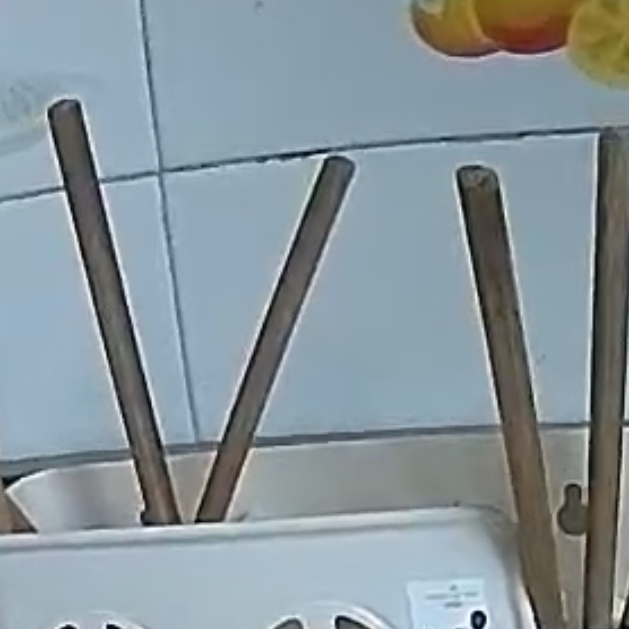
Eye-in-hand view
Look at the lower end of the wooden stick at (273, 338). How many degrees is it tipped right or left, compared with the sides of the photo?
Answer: Left by 20 degrees.
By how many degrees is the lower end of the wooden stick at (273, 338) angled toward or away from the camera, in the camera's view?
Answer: Away from the camera by 19 degrees.
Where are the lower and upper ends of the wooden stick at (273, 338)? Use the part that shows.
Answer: (207, 523) and (343, 155)
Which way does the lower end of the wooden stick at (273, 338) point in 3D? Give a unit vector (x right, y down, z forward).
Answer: [-0.33, 0.90, 0.29]
